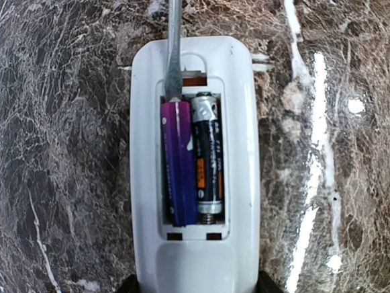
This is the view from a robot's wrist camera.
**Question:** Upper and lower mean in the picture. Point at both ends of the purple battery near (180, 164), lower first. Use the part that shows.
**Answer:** (186, 225) and (174, 102)

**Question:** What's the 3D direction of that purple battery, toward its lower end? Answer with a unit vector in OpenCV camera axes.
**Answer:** (0.10, 0.99, -0.06)

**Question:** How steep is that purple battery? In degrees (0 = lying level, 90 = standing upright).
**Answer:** 1°

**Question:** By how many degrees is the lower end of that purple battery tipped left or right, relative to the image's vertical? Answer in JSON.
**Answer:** {"direction": "right", "degrees": 6}

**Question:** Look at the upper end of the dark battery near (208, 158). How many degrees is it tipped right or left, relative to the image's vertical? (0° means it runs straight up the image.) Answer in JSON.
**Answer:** {"direction": "left", "degrees": 3}

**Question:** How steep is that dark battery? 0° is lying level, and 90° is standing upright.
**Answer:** 2°

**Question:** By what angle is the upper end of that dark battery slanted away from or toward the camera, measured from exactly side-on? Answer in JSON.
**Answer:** {"direction": "away", "degrees": 2}

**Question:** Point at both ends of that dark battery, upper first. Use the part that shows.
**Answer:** (204, 92) and (211, 223)

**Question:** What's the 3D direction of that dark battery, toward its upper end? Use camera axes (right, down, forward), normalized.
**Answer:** (-0.06, -0.99, 0.08)

